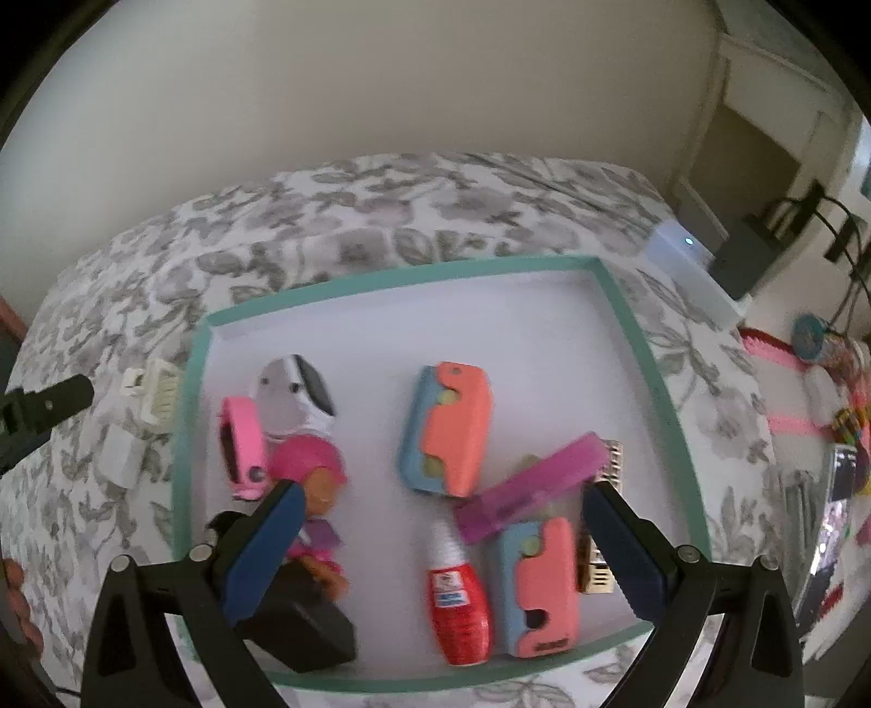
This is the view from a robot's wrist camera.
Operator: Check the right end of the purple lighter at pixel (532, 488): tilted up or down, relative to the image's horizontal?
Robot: up
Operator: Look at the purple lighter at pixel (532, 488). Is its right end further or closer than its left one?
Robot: further
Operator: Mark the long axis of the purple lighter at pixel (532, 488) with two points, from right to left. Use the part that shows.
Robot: (605, 443) and (457, 528)
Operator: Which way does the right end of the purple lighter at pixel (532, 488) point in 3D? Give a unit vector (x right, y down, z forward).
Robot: (0.89, -0.45, 0.08)
